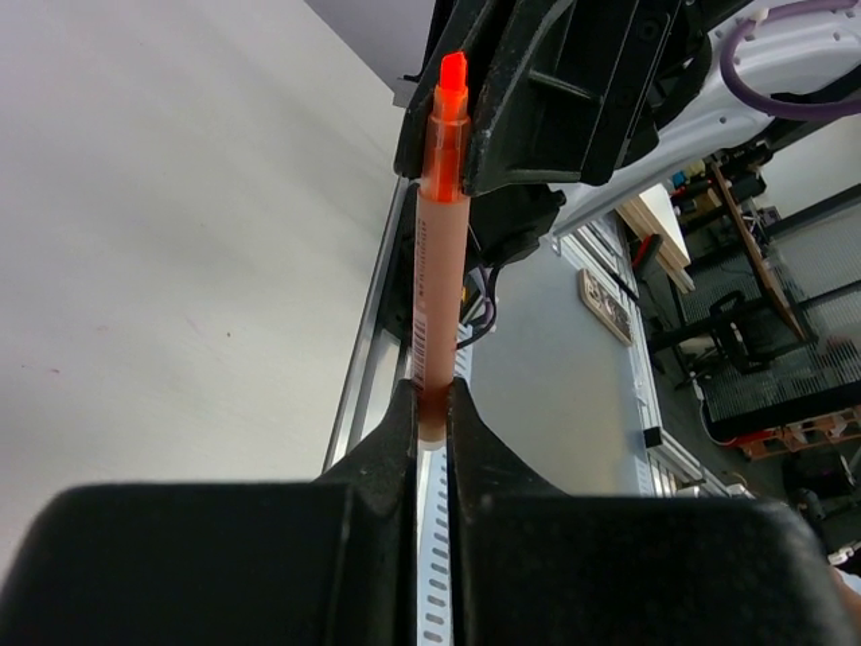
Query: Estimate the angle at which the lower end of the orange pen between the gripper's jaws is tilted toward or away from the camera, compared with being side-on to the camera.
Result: 36° away
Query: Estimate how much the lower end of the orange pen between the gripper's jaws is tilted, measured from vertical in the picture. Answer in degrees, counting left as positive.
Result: 3
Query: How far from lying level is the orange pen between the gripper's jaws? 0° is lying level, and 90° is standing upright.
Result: 44°
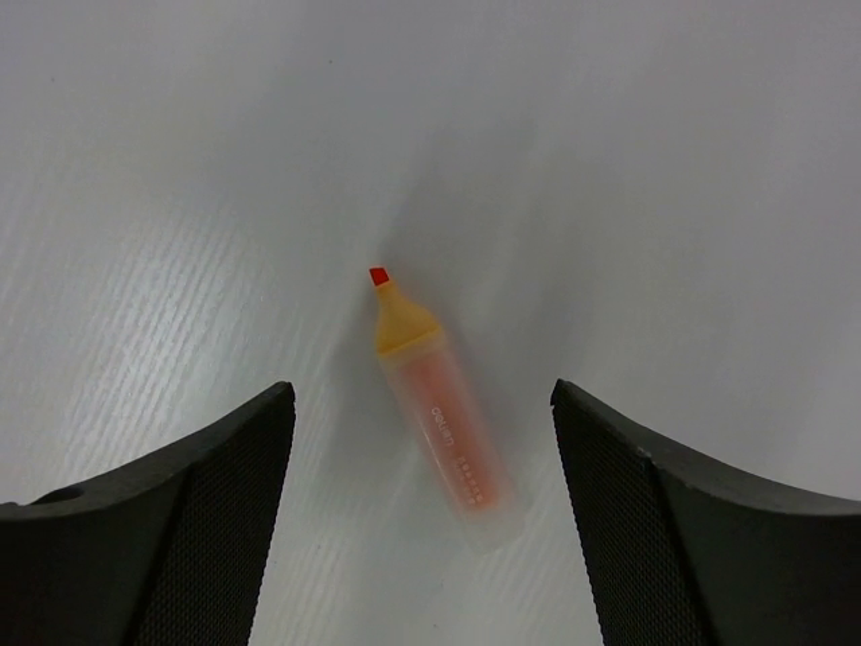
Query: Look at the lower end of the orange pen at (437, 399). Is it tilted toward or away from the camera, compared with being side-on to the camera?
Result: away
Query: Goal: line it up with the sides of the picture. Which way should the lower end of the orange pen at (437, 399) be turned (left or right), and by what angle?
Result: turn it 25° left
